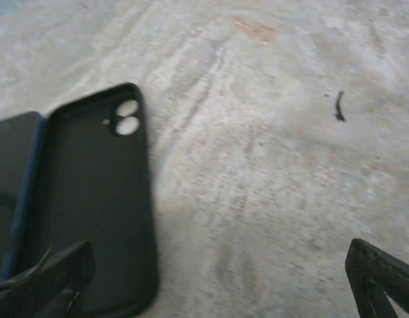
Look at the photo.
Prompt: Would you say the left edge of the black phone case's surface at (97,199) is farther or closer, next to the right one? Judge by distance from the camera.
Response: farther

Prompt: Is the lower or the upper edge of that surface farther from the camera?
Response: the upper edge

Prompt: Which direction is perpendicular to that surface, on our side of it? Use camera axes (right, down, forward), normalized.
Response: (-0.20, -0.54, -0.82)

